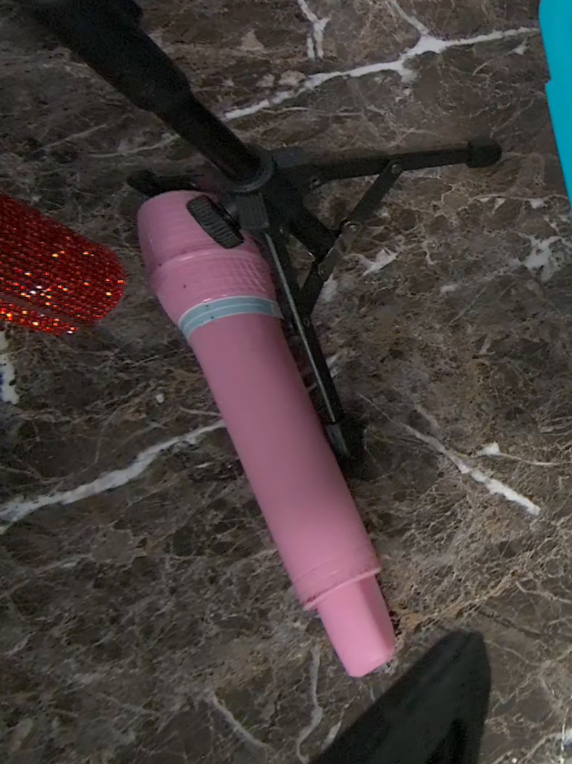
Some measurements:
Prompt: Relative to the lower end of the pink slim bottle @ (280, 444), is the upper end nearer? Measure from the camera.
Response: No.

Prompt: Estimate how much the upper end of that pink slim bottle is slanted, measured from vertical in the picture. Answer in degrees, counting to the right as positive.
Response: -22

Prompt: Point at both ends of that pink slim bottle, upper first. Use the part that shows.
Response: (177, 191) and (372, 670)

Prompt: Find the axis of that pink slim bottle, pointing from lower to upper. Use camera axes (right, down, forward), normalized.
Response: (-0.31, -0.89, 0.35)

